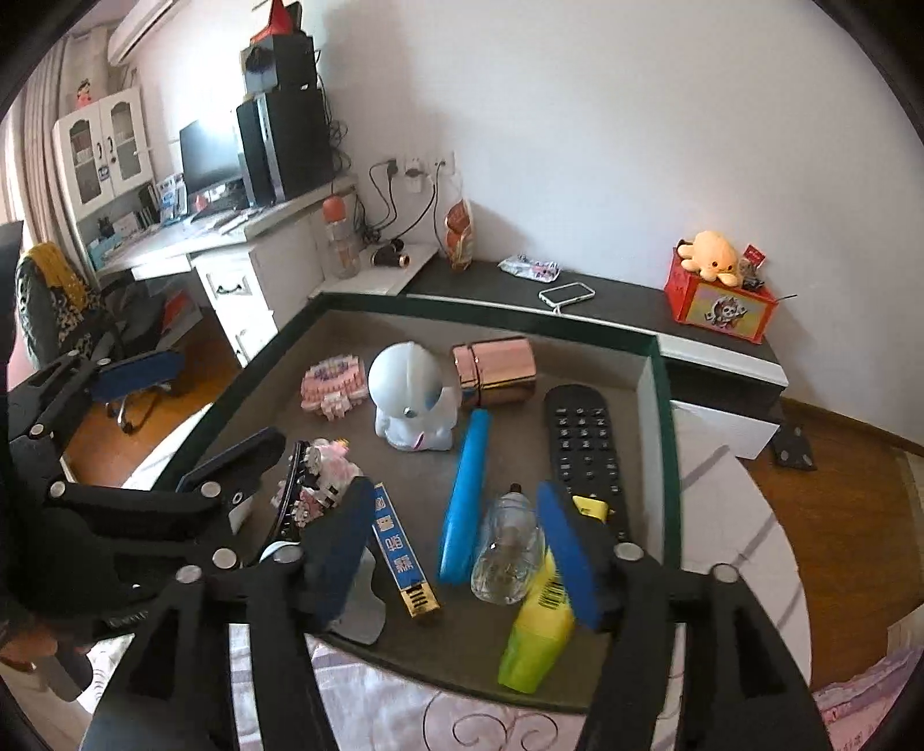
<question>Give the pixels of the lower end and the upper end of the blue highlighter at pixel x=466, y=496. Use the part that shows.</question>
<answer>x=450, y=583 and x=481, y=409</answer>
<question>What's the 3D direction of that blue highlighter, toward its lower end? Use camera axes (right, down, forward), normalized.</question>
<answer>(-0.16, 0.68, -0.72)</answer>
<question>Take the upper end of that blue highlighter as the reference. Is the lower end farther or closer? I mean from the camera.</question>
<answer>Closer</answer>
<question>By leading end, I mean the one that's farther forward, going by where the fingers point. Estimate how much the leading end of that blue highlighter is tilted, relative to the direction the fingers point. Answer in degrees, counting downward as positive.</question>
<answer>-32</answer>
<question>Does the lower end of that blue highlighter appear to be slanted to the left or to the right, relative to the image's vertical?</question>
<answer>Left</answer>
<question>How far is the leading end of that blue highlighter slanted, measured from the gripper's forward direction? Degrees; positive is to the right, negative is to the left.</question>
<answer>12</answer>
